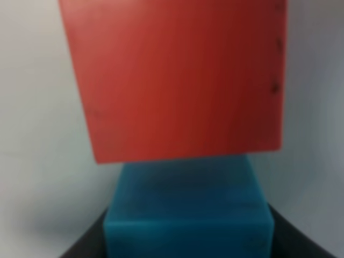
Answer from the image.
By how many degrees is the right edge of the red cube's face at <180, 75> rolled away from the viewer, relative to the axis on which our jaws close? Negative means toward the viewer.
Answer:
-2
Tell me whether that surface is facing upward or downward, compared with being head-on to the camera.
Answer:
Down
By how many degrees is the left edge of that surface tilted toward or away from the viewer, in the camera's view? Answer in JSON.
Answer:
{"direction": "toward", "degrees": 1}
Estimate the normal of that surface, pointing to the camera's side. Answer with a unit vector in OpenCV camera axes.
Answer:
x=-0.01, y=0.37, z=-0.93
